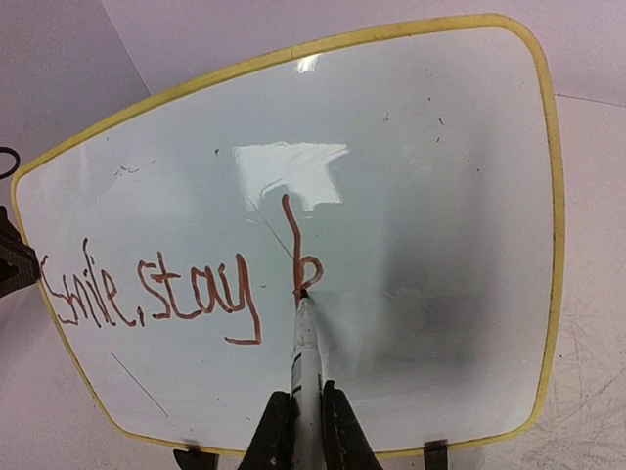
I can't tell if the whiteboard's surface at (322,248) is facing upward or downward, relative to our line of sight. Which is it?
downward
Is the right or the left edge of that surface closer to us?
the right edge
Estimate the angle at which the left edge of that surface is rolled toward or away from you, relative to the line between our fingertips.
away from me by 11 degrees
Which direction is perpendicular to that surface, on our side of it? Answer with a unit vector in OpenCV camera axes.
(-0.17, 0.29, -0.94)
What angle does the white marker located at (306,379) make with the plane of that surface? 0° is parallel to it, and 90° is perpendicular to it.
78 degrees
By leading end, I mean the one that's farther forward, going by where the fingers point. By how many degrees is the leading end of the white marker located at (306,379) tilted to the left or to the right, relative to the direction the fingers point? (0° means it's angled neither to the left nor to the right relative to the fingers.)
to the left by 1 degree
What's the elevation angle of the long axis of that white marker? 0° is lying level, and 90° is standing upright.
34 degrees
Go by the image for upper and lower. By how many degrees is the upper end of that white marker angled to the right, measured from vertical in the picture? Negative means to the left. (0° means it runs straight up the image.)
-2
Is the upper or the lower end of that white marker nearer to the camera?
the lower end
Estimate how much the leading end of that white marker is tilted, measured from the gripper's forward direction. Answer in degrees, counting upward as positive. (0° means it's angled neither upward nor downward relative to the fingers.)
-13
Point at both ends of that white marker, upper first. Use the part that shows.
(304,290) and (309,469)
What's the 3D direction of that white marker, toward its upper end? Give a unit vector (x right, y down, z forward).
(-0.04, -0.24, 0.97)
